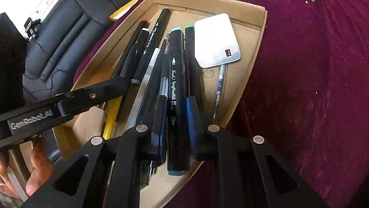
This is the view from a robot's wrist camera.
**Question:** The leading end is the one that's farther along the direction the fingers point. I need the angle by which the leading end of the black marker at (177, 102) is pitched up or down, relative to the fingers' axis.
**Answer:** 43 degrees up

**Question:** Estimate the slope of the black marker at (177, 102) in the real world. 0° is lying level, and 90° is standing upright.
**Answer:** 1 degree

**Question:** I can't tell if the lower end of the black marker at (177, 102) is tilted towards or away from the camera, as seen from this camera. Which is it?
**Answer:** towards the camera

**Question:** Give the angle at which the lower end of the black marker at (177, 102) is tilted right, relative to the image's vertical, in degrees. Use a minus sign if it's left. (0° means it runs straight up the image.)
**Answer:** 0

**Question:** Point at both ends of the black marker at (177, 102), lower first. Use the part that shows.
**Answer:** (176, 175) and (177, 28)

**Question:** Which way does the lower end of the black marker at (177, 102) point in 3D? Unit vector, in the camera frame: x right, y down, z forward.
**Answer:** x=0.01, y=0.97, z=-0.26

